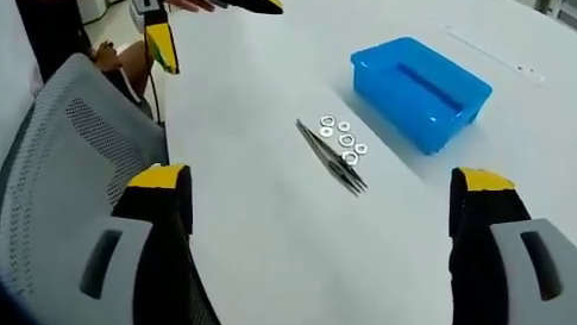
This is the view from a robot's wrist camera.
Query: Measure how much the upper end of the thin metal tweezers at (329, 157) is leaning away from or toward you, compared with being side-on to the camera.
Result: 28° away from me.
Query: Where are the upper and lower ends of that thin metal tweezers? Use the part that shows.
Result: (296, 120) and (363, 192)
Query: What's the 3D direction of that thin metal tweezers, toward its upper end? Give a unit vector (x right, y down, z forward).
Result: (-0.50, -0.69, 0.53)
